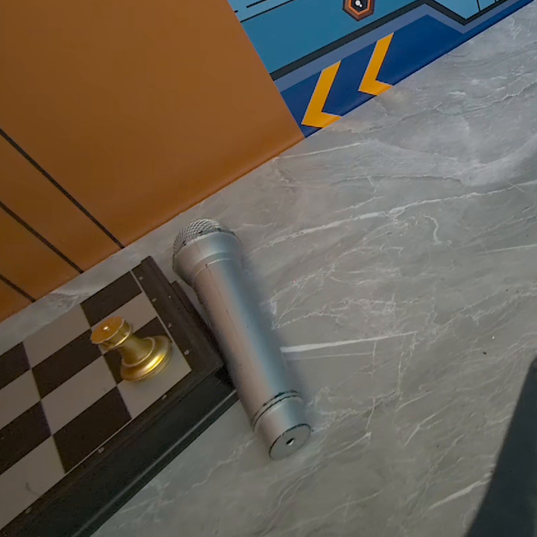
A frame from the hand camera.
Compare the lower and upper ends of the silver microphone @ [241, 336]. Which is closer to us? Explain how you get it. Ends: lower [296, 450]; upper [187, 223]
Axis, upper to lower (right, down, forward): x=0.36, y=0.60, z=-0.72
Result: The lower end.
